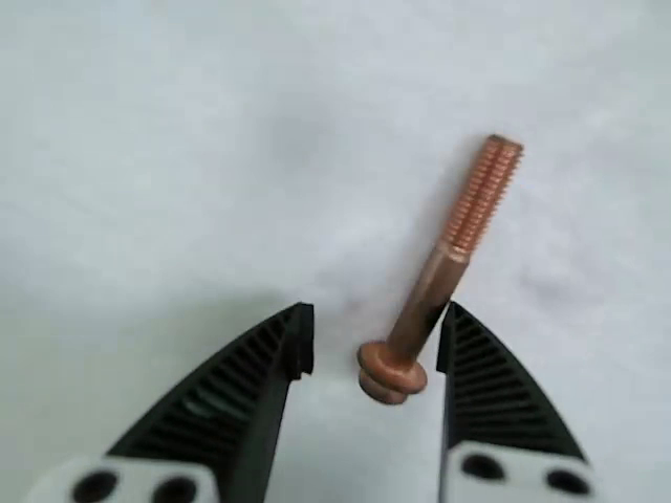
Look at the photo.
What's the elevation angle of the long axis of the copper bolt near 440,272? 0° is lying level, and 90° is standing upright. 0°
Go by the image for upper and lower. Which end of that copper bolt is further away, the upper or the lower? the lower end
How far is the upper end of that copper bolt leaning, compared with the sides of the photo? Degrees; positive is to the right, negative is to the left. 27
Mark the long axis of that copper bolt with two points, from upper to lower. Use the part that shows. 508,139 and 375,400
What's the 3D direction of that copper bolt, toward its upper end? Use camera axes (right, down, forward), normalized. x=0.33, y=-0.85, z=-0.42
